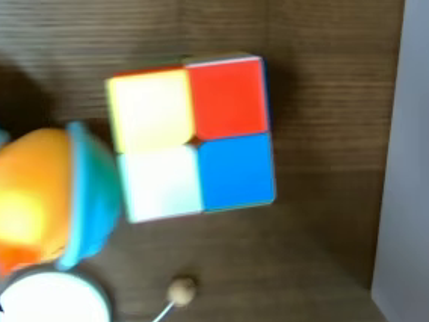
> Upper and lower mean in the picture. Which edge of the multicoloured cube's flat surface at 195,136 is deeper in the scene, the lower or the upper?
lower
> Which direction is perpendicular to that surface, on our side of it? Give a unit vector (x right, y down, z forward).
(0.07, 0.28, -0.96)
